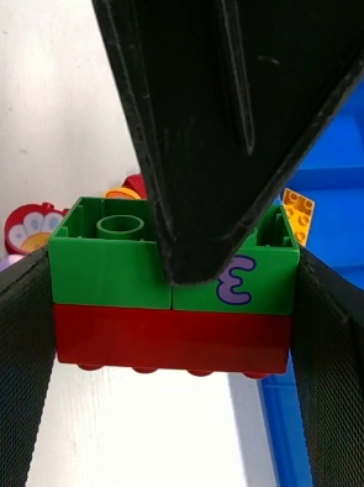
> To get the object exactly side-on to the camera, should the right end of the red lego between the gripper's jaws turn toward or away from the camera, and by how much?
turn it away from the camera by 3 degrees
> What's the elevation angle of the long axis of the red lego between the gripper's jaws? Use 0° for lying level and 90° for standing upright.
19 degrees
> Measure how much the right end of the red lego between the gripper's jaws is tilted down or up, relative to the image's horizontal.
down by 4 degrees
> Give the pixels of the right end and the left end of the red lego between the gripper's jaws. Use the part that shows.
(290, 348) and (51, 333)
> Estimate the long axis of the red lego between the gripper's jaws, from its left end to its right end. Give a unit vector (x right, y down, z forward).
(1.00, 0.06, -0.04)
